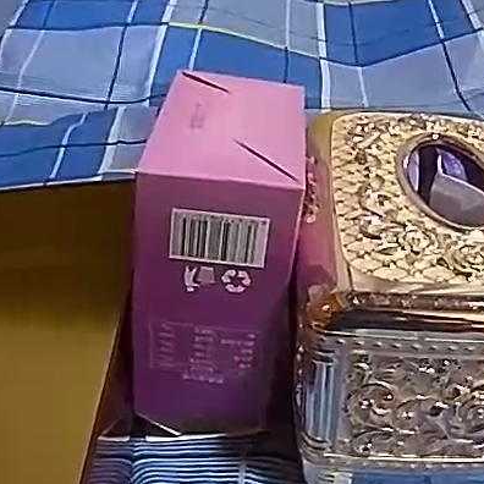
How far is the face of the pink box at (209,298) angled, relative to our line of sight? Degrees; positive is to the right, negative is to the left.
-6
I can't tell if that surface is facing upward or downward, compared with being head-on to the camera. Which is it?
Down
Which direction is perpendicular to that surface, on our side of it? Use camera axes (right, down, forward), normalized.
x=-0.06, y=0.53, z=-0.85
